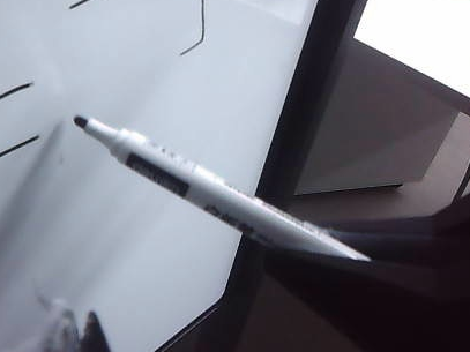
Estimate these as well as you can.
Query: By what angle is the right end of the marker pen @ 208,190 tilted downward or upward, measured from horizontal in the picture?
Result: 28 deg downward.
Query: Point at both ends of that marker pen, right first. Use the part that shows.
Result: 362,271 and 73,119
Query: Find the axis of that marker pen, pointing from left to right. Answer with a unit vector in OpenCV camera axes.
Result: x=0.89, y=0.46, z=0.02
